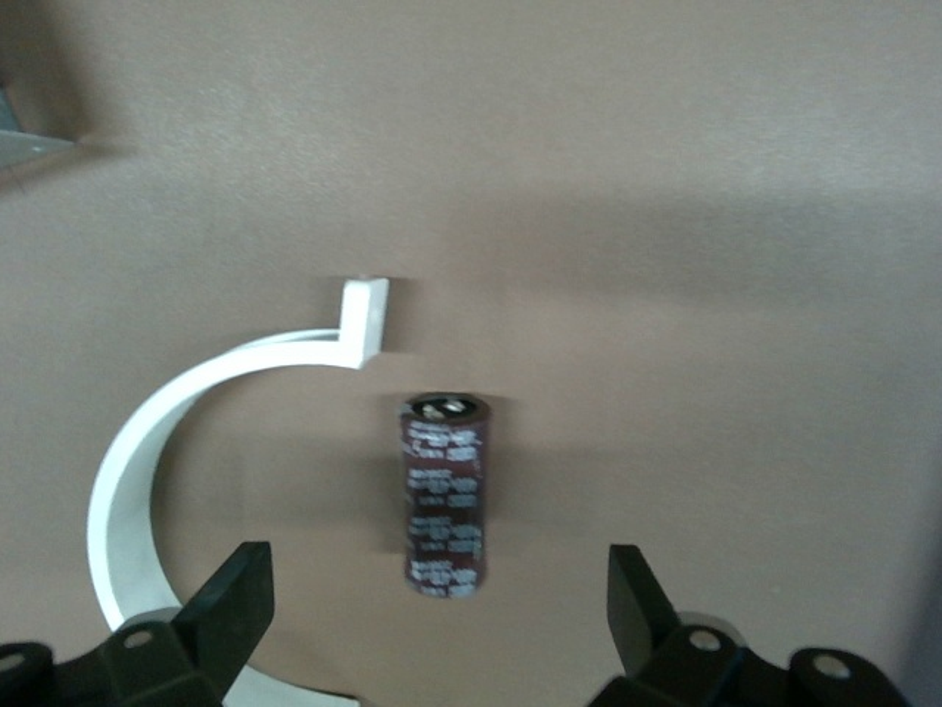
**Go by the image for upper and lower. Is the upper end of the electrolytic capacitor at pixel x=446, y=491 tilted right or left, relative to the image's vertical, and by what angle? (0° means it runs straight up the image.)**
0 degrees

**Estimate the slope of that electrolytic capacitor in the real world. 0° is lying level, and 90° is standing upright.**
1 degree

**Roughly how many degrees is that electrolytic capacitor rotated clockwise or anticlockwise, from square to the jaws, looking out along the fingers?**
clockwise by 2 degrees

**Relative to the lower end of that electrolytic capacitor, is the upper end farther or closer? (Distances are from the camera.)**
closer

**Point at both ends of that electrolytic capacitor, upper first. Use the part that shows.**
x=446, y=393 and x=446, y=596

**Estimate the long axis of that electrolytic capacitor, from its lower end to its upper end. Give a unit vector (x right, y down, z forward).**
(0.01, -0.97, -0.25)

